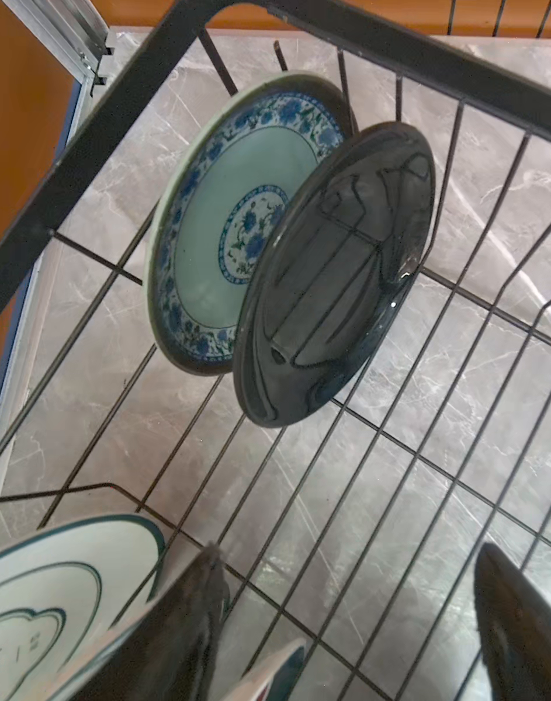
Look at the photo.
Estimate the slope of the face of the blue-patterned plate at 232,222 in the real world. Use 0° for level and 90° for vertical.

85°

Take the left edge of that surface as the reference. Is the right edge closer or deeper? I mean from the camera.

Deeper

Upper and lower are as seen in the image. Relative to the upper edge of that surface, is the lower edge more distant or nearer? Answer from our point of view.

More distant

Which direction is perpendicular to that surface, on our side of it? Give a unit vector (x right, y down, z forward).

x=0.75, y=0.52, z=-0.41

